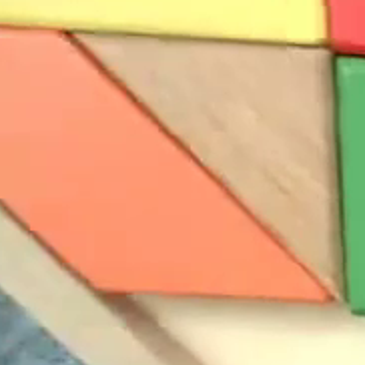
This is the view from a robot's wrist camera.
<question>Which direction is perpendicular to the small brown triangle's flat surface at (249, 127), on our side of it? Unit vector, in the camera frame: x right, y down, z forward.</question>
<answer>[-0.46, 0.12, -0.88]</answer>
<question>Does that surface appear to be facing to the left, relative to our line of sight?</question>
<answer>yes</answer>
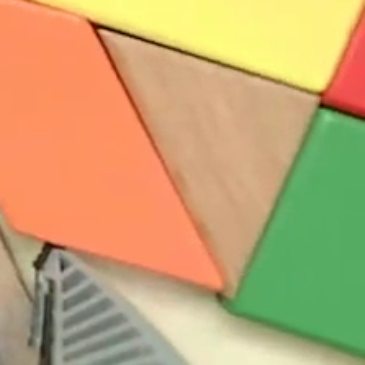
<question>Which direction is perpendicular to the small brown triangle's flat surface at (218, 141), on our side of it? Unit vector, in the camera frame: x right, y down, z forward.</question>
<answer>[0.25, 0.27, -0.93]</answer>
